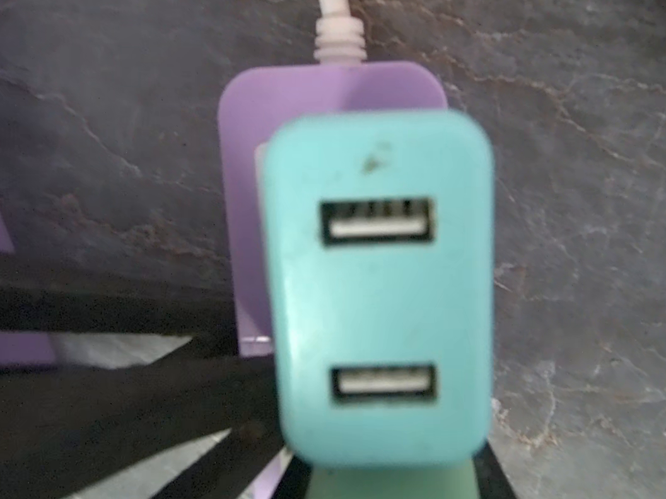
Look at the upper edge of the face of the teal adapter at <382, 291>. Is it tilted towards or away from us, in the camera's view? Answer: Towards.
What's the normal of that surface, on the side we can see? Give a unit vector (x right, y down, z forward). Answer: [-0.16, 0.24, -0.96]
